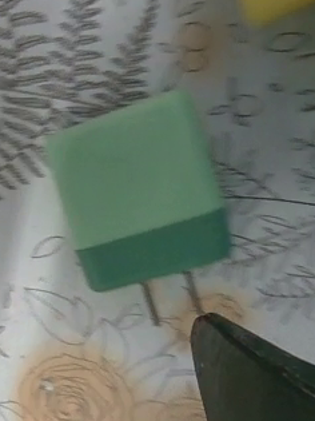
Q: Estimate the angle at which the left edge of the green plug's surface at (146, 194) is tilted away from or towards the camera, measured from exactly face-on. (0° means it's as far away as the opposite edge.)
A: 7° away.
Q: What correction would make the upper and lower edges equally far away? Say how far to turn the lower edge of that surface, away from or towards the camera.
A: Turn it 8° towards the camera.
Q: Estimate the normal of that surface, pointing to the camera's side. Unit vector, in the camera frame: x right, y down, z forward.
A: x=-0.11, y=0.16, z=-0.98
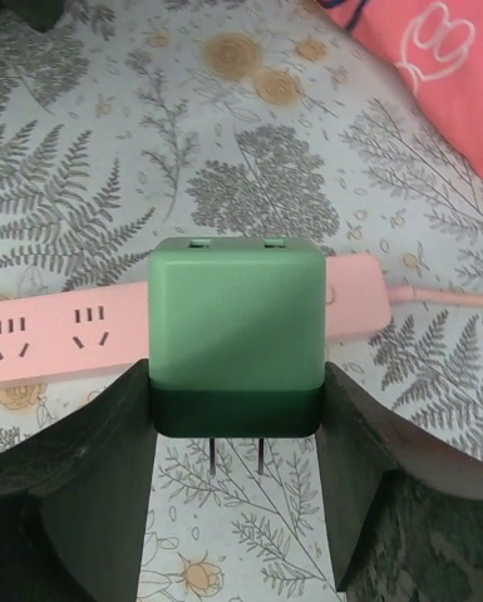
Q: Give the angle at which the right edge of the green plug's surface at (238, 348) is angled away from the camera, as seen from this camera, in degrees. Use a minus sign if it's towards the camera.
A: -1
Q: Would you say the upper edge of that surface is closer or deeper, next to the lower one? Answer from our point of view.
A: Closer.
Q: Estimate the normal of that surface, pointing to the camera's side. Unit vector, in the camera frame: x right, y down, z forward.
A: x=-0.01, y=0.26, z=-0.96
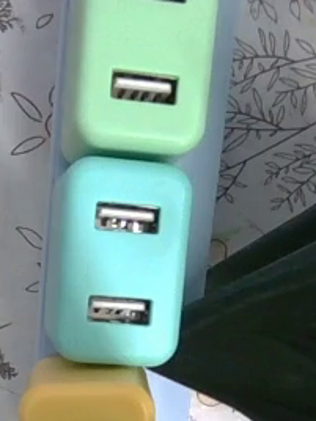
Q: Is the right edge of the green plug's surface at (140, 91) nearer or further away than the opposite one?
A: Further away.
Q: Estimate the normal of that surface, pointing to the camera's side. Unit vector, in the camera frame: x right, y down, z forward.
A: x=0.19, y=-0.04, z=-0.98
